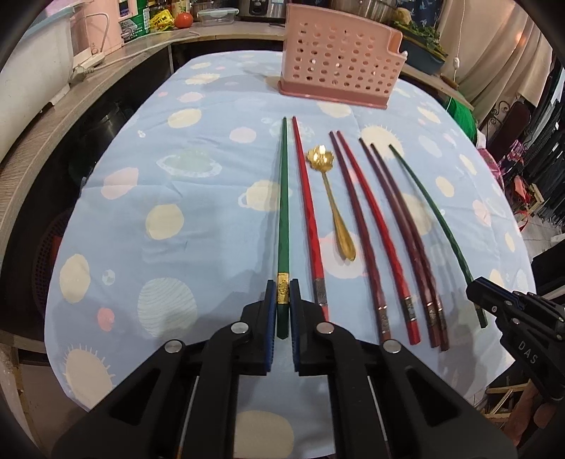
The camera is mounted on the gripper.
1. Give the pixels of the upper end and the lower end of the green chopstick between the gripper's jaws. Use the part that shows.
(x=284, y=117) and (x=282, y=339)
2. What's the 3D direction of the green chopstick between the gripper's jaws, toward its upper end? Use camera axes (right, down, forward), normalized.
[0.01, -0.79, 0.61]
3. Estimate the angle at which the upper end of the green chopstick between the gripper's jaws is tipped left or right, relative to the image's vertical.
0°
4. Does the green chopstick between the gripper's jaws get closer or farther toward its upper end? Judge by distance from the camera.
Farther
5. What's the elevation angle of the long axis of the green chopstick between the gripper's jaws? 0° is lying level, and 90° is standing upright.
9°
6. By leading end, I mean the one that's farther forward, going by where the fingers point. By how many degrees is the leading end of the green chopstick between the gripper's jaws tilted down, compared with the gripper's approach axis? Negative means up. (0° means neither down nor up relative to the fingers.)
-37
